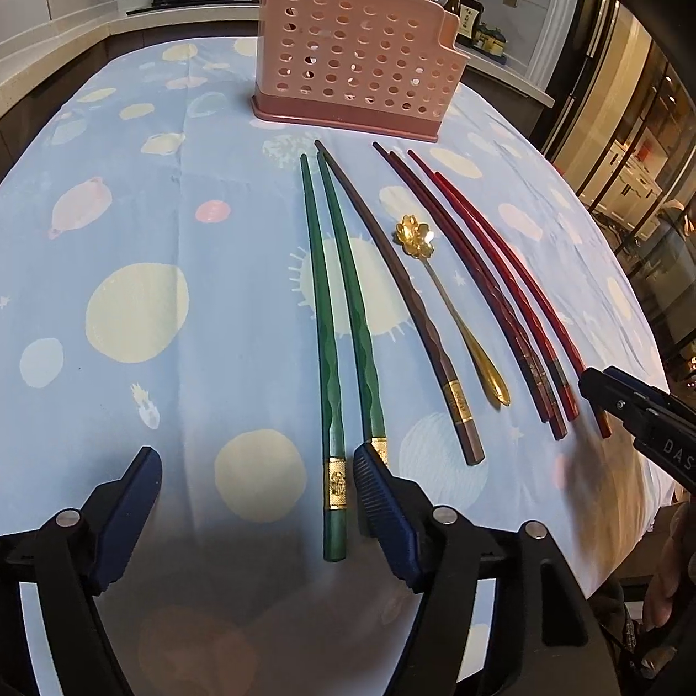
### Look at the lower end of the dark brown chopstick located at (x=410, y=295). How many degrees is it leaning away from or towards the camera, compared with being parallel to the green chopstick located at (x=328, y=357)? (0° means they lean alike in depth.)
Away by 8 deg

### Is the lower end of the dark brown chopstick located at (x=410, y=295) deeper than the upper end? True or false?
False

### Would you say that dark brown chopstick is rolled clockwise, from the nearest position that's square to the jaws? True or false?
False

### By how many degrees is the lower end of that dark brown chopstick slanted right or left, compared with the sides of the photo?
Right by 26 deg

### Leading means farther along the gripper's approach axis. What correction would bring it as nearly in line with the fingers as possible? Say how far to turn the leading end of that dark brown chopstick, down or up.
Turn it down by 50 deg

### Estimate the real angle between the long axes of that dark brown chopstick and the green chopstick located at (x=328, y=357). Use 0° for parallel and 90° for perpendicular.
13 deg

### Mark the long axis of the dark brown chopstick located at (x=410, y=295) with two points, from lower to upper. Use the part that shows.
(x=475, y=463) and (x=315, y=141)

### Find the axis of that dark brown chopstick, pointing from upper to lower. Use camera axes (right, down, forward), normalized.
x=0.32, y=0.88, z=-0.36

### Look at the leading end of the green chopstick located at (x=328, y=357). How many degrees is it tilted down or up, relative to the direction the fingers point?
Up by 50 deg

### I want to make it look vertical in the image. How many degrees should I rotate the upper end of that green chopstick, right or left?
Turn it right by 5 deg

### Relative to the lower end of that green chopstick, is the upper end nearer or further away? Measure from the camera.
Further away

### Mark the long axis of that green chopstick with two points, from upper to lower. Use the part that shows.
(x=302, y=154) and (x=335, y=561)

